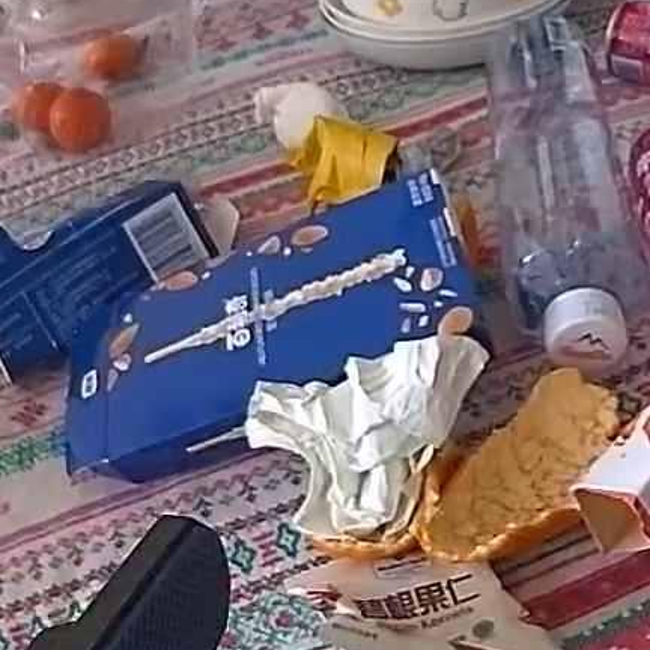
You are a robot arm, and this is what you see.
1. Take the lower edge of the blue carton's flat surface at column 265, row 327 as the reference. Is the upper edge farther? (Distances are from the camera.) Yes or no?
yes
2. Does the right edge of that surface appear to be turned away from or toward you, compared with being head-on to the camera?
toward
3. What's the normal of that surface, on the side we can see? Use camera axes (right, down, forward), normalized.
(-0.39, -0.60, -0.70)
